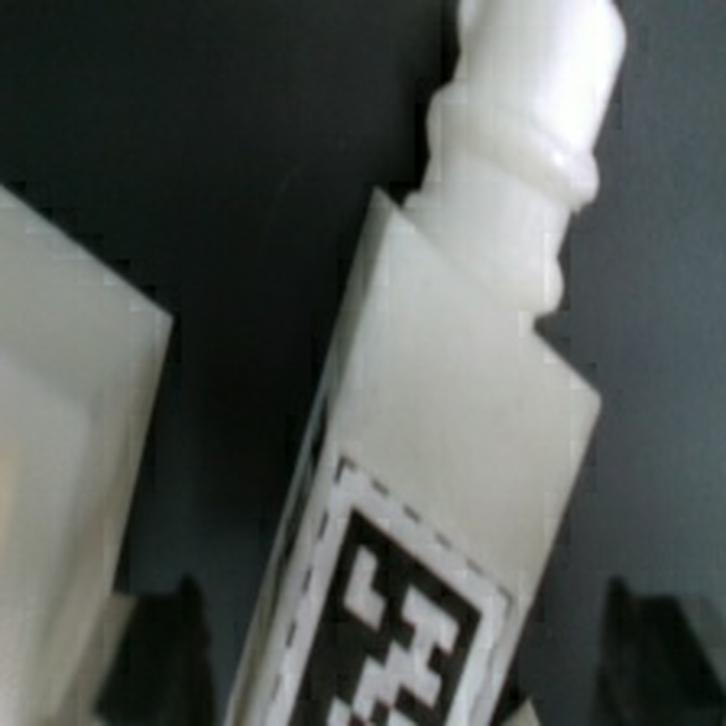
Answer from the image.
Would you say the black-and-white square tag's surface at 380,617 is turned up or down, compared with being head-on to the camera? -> Down.
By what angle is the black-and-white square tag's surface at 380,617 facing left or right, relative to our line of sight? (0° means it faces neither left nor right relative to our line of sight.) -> 6° right.
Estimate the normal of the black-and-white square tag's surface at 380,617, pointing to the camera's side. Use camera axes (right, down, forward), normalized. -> (0.05, 0.23, -0.97)
